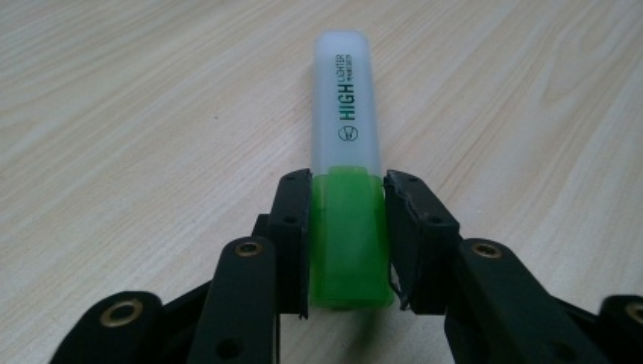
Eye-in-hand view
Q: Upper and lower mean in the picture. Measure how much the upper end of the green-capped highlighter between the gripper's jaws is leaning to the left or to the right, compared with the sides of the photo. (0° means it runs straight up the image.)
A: 2 deg left.
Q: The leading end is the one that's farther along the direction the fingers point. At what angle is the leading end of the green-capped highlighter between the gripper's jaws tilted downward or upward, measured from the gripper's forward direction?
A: 44 deg up.
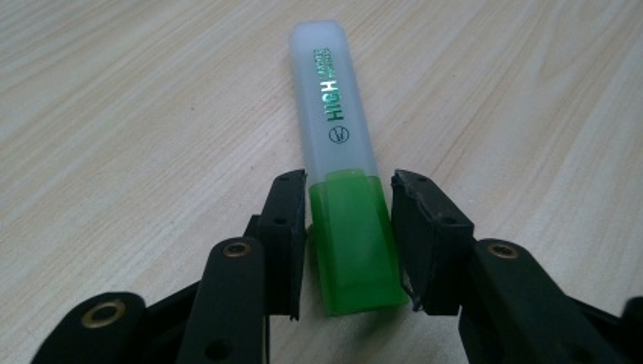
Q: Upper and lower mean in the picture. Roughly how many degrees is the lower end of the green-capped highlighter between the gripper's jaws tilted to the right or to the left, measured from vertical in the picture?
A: 10 deg right.
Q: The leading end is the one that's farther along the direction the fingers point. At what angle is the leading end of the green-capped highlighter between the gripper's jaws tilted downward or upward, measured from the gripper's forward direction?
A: 47 deg up.
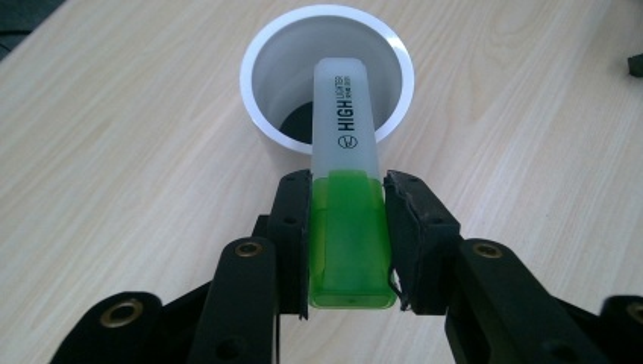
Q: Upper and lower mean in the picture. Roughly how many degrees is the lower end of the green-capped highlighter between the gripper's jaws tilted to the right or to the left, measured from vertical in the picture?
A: 2 deg right.
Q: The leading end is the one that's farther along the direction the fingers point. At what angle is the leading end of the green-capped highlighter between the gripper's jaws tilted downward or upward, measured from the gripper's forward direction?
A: 37 deg up.
